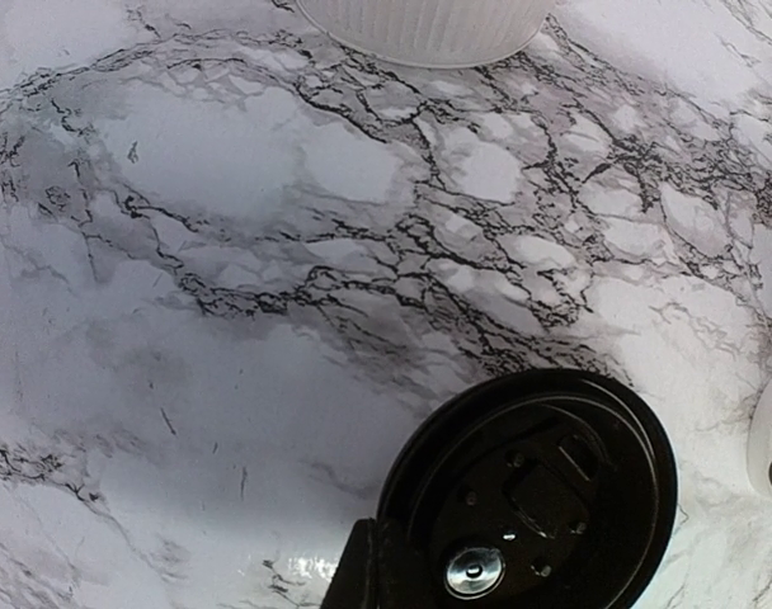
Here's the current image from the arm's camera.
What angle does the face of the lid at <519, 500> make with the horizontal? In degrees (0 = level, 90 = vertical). 6°
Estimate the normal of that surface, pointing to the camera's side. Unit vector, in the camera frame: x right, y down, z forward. x=0.03, y=0.01, z=-1.00
